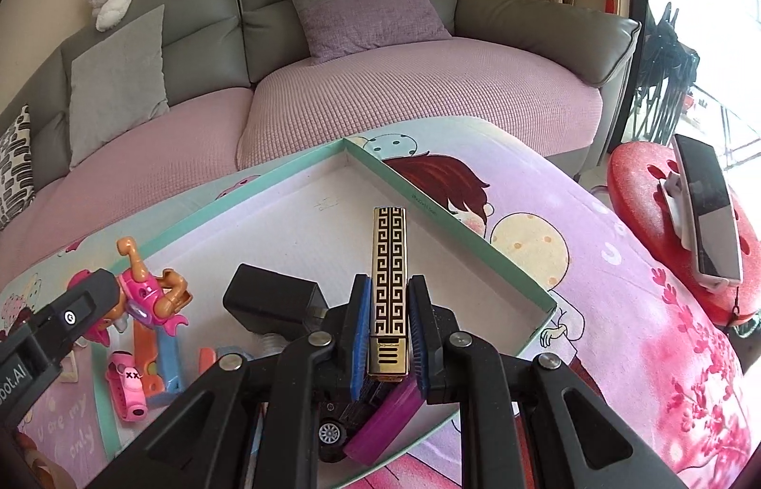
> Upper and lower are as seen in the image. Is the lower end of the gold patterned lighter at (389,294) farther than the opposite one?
No.
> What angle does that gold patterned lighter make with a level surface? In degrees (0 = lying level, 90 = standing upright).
7°.
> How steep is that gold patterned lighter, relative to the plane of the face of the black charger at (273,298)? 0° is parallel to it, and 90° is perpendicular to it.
2°.
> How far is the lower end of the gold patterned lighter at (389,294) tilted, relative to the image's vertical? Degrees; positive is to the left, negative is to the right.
2
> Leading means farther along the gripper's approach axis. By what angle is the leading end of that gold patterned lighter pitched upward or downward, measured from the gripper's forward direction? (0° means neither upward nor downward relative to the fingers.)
Up by 35°.
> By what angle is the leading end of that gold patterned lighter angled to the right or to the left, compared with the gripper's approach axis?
Right by 2°.
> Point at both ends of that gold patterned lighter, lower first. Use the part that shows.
(387,382) and (391,206)
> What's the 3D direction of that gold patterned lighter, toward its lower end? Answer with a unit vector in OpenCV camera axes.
[-0.04, 0.84, -0.54]
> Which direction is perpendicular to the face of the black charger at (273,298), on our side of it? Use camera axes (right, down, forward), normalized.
[-0.03, -0.57, -0.82]
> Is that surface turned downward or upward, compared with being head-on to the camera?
Up.
